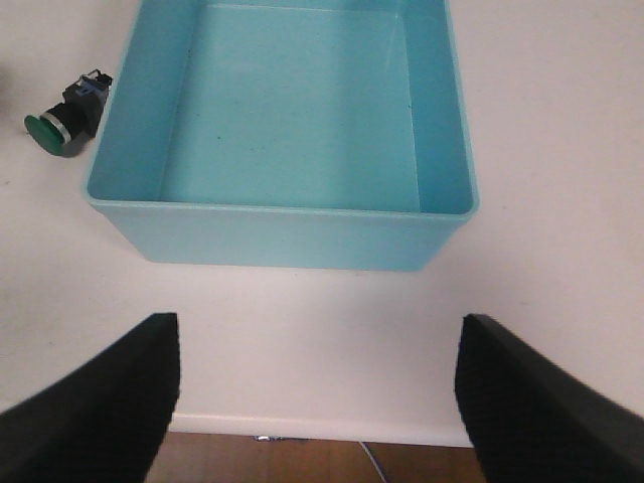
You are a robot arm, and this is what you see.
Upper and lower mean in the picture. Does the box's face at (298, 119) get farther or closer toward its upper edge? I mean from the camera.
Farther.
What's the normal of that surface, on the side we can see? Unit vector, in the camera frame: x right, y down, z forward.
[0.05, -0.45, -0.89]
